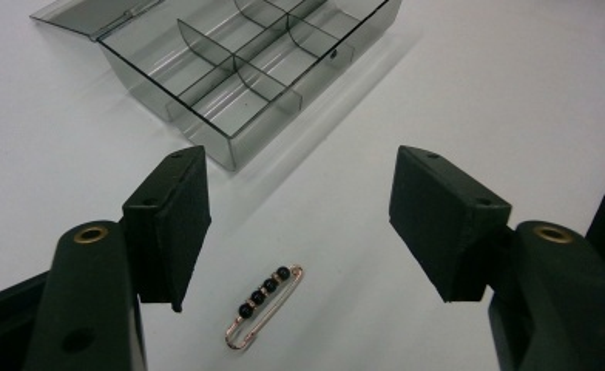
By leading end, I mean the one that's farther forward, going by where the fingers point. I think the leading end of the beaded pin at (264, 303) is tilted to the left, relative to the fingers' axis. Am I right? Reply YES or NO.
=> NO
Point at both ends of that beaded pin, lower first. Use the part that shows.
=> (229, 345) and (297, 264)
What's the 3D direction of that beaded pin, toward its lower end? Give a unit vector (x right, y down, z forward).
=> (-0.63, 0.68, -0.37)
